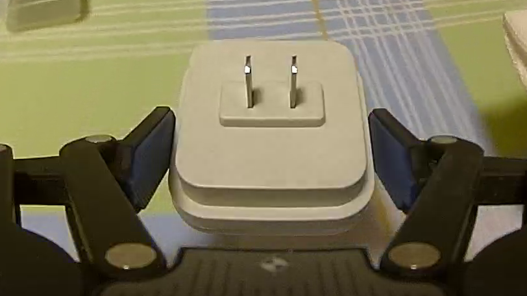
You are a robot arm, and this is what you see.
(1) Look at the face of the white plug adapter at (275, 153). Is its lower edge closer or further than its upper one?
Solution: Closer.
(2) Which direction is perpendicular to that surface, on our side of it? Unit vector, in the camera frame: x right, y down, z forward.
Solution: [-0.03, -0.49, -0.87]
